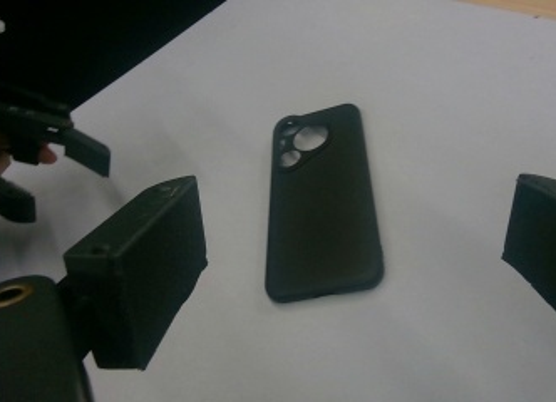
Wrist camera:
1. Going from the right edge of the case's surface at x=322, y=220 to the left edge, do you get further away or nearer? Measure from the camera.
Further away.
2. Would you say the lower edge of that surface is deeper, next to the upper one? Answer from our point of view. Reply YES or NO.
NO
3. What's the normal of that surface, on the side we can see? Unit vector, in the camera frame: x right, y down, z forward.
(-0.39, -0.55, -0.74)
